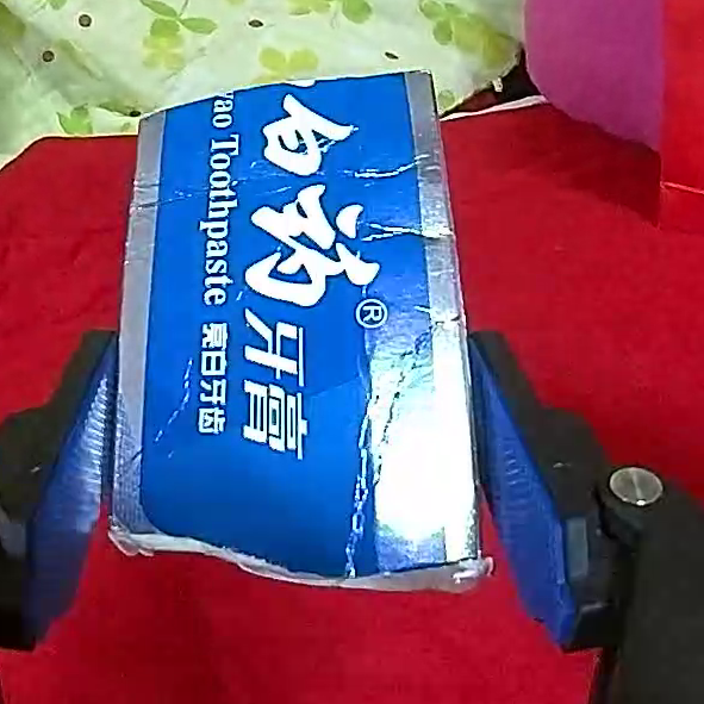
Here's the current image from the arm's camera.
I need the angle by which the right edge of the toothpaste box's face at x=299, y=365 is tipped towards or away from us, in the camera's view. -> Towards us by 5°
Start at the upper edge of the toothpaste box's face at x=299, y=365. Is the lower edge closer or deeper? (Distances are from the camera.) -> Closer
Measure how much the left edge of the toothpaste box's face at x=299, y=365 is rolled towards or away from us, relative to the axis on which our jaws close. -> Away from us by 7°
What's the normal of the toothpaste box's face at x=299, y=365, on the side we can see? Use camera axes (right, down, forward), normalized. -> (-0.02, -0.32, -0.95)
